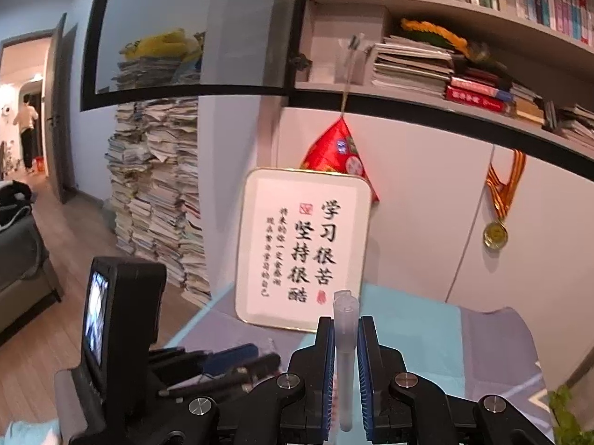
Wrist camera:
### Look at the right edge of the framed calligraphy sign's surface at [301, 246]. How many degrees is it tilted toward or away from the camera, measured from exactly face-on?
6 degrees toward

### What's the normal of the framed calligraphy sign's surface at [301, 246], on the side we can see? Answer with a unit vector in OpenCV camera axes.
(-0.13, -0.03, -0.99)

